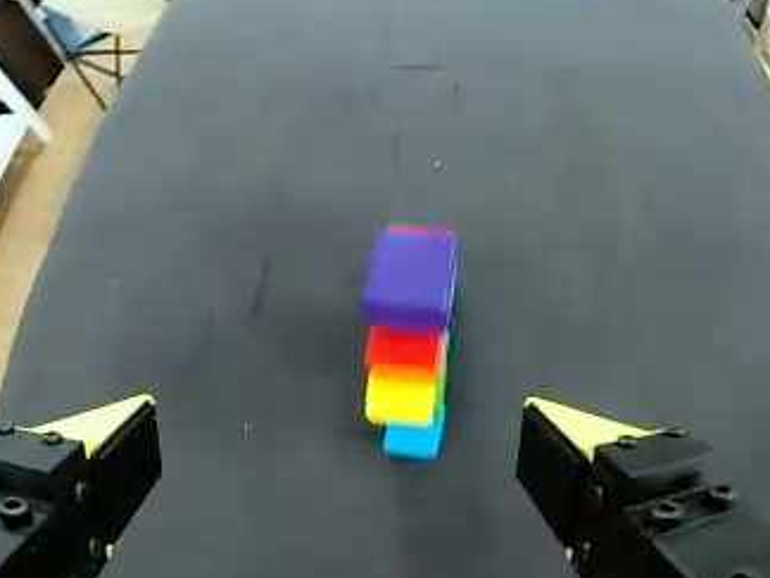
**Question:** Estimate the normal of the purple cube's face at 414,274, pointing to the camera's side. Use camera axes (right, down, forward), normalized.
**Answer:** (-0.06, -0.56, -0.83)

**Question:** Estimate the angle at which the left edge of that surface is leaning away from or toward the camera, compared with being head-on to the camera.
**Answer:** 1 degree away

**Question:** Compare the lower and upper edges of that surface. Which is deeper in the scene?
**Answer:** upper

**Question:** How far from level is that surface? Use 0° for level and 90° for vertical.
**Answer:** 13 degrees

